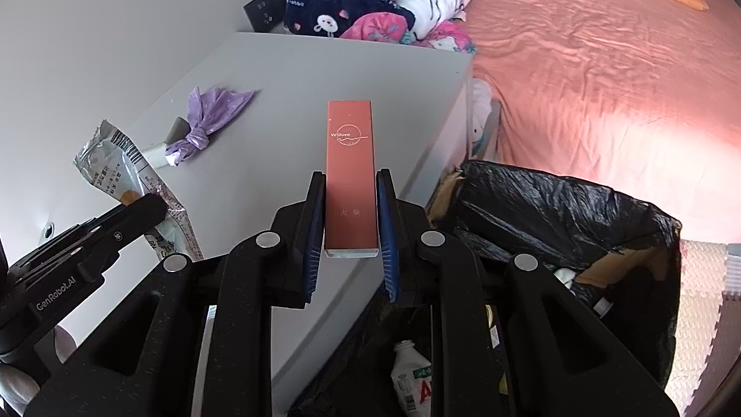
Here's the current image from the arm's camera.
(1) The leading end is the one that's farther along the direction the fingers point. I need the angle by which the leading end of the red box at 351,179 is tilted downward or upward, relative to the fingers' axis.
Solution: 34 degrees upward
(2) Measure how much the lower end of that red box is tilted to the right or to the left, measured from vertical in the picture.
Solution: 1 degree to the right
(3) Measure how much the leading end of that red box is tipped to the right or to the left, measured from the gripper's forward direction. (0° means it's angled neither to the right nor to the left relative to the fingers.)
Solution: 1 degree to the left
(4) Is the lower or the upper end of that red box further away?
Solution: The upper end
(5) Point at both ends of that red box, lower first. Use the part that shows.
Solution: 352,257 and 351,100
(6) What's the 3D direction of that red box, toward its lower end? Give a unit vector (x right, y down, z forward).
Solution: x=0.04, y=0.93, z=-0.36
